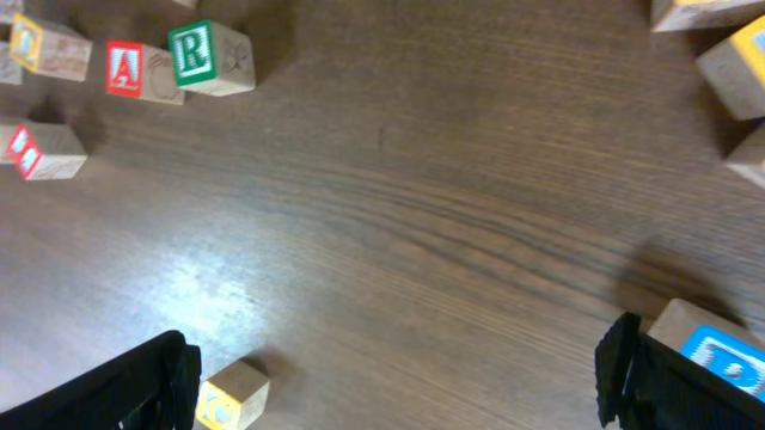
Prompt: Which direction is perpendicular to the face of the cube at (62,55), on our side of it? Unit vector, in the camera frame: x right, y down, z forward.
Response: (0.83, 0.51, -0.23)

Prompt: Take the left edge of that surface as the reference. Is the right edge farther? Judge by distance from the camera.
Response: Yep

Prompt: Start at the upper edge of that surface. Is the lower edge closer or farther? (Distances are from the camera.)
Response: Farther

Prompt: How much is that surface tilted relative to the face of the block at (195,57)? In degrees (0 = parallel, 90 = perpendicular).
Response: 89°

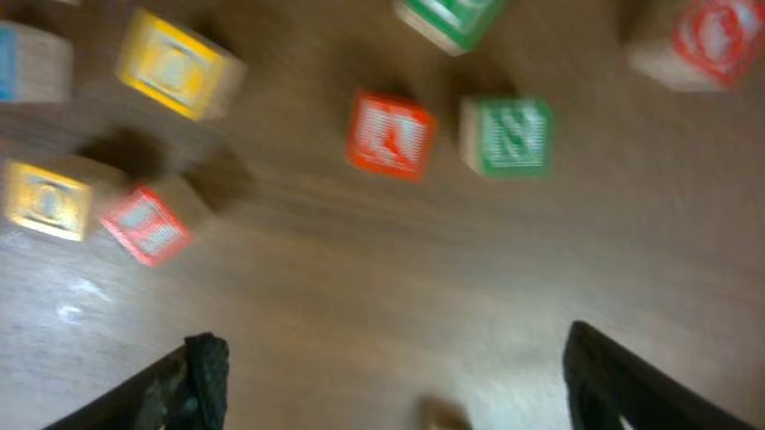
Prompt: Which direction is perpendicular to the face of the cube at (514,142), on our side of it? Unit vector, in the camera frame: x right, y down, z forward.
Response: (0.00, 0.29, -0.96)

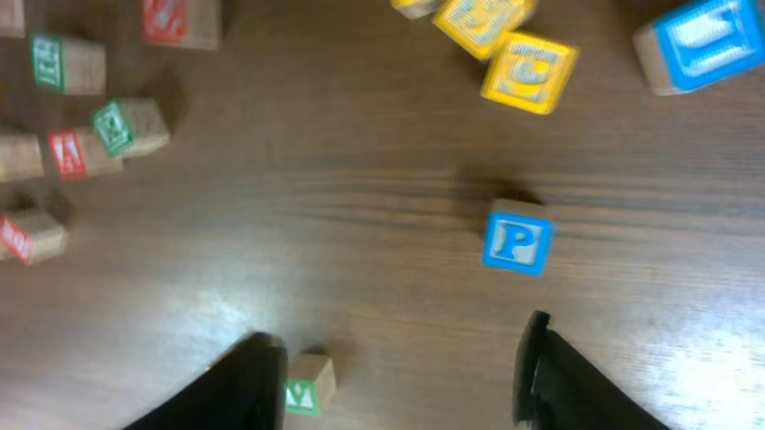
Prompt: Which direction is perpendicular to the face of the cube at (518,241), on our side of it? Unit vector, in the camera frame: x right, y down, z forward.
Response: (-0.30, 0.24, -0.92)

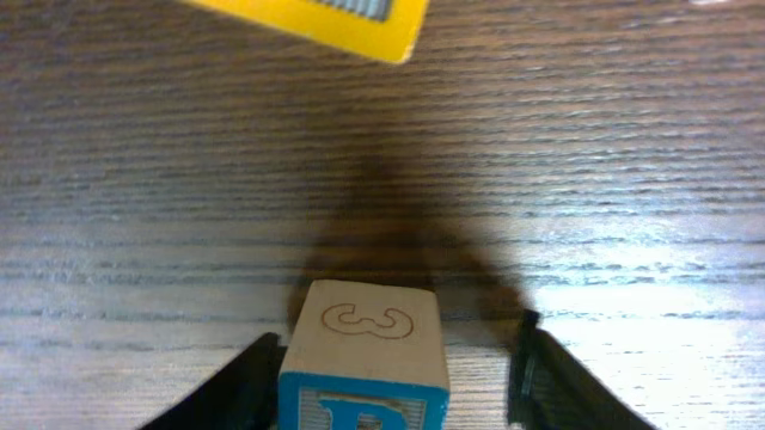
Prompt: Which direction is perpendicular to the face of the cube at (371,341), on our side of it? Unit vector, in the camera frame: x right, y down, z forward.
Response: (0.09, -0.91, -0.40)

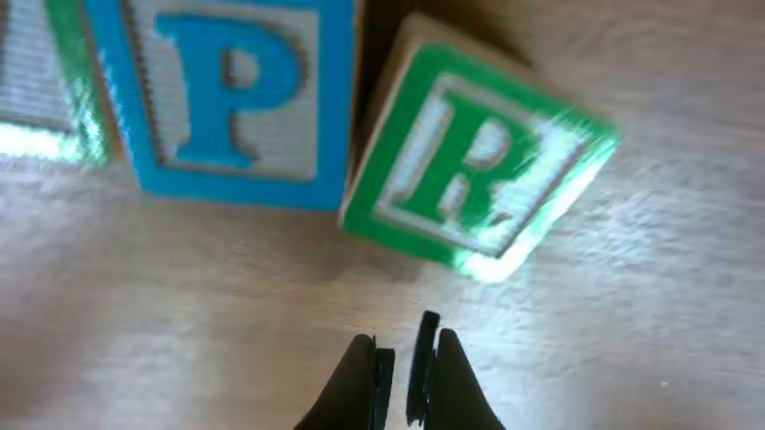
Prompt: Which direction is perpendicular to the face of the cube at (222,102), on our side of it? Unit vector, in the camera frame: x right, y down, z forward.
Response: (-0.01, 0.55, -0.83)

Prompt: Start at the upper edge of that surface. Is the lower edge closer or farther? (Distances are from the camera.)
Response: Farther

